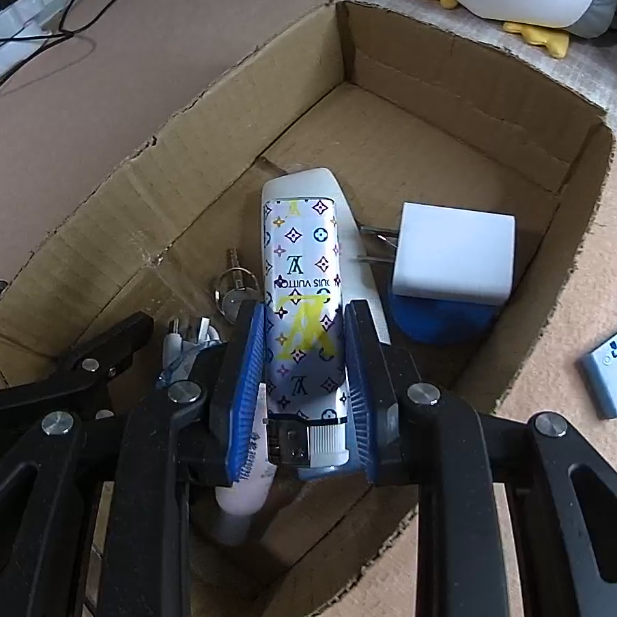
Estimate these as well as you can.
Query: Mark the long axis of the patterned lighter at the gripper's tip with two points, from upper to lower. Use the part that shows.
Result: <299, 197> and <309, 468>
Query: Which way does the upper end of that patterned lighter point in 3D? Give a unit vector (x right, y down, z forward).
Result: [-0.04, -1.00, 0.06]
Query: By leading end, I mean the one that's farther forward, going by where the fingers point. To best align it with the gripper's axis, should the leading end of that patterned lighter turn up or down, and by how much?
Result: Turn it down by 57°.
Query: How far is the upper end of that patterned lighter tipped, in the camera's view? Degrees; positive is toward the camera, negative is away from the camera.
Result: 0
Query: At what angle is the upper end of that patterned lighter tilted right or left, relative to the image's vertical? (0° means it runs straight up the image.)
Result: Left by 2°.
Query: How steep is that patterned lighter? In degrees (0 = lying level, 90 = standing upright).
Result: 14°.
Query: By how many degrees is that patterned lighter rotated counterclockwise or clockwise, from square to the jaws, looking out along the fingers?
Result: Counterclockwise by 2°.
